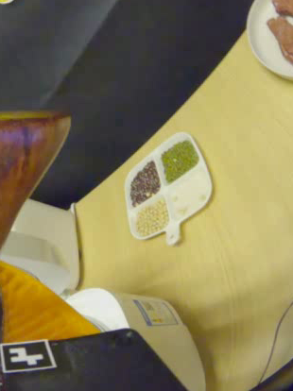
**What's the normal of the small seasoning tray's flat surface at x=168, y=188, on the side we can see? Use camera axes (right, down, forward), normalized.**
[-0.66, -0.35, -0.67]

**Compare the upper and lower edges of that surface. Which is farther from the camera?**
the upper edge

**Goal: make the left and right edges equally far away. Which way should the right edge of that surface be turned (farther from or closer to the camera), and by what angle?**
turn it farther from the camera by 41°

